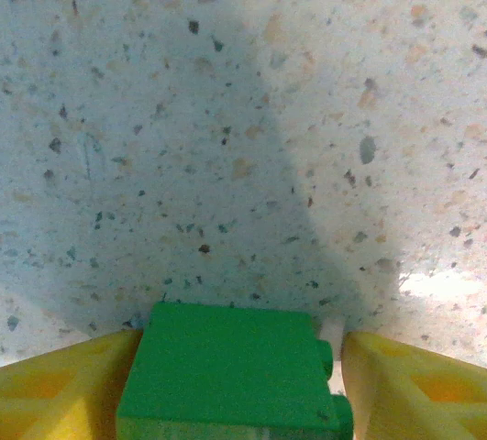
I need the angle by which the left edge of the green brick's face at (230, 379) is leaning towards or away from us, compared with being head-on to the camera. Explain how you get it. Normal (right, down, forward): [0.09, -0.91, -0.40]
Result: Towards by 5 degrees
